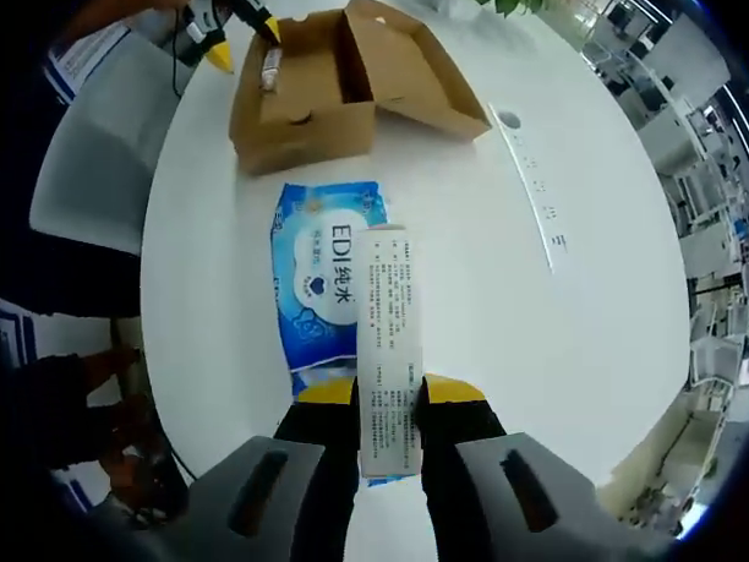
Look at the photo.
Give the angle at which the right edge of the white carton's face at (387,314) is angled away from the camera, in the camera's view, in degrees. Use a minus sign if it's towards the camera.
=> -4
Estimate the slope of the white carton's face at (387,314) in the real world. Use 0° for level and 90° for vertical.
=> 10 deg
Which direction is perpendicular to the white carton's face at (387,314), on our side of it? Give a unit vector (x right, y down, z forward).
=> (-0.12, -0.23, -0.97)
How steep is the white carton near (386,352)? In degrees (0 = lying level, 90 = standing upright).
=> 7 deg
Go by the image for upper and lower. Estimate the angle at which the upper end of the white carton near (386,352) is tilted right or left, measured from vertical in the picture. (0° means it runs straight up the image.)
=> left by 2 deg
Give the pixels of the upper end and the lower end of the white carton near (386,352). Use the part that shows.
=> (383,226) and (391,476)
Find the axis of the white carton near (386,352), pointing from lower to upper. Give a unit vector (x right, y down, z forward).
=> (-0.02, -0.96, 0.26)
